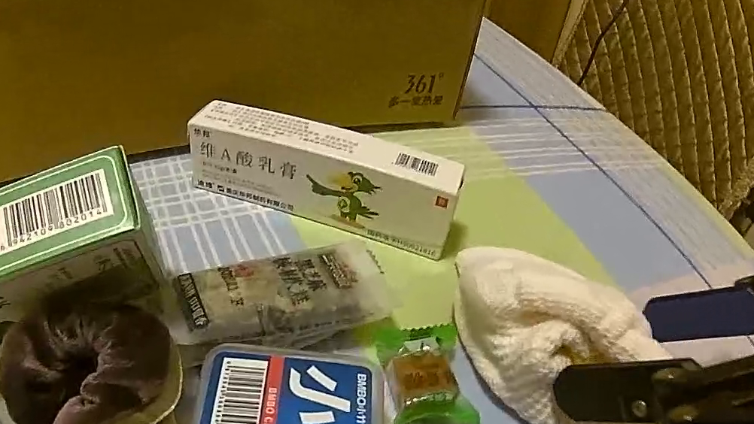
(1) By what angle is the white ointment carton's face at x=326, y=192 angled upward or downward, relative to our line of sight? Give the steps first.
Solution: Normal (right, down, forward): [-0.26, 0.55, -0.79]
Result: 34° down
